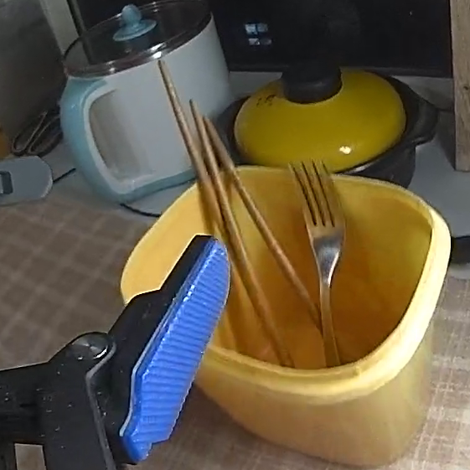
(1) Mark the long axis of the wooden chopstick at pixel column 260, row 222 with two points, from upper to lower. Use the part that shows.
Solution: column 202, row 117 and column 322, row 324
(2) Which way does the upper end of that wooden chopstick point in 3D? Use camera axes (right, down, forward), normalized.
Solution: x=-0.50, y=-0.87, z=-0.01
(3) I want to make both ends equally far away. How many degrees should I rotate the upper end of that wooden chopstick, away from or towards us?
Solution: turn it 1° away from us
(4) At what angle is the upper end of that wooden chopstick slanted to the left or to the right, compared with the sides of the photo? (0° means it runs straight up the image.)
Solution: 30° to the left
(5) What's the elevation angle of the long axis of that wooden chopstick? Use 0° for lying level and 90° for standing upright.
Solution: 49°
